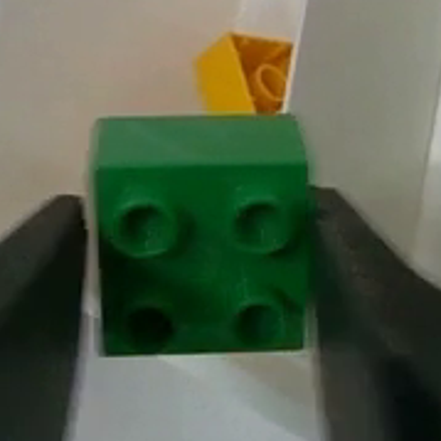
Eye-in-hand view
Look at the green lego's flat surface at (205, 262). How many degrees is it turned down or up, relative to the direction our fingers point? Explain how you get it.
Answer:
Normal (right, down, forward): x=0.04, y=0.40, z=-0.92
Fingers: x=0.00, y=-0.85, z=0.53
Result: up by 34 degrees
